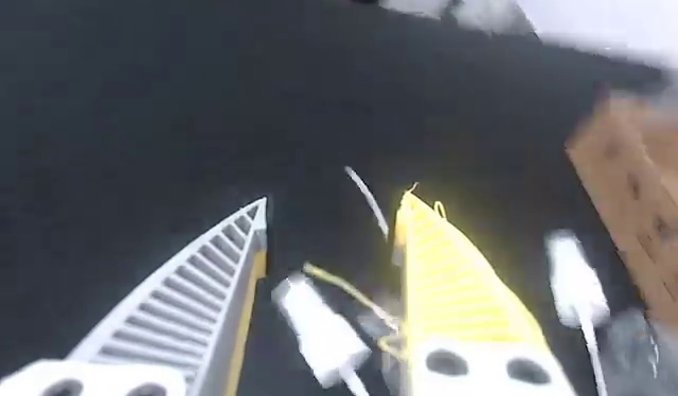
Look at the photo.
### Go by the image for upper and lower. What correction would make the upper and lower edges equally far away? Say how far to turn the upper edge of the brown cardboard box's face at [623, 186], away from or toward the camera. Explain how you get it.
Normal (right, down, forward): [-0.98, -0.05, -0.17]
Result: turn it toward the camera by 4°

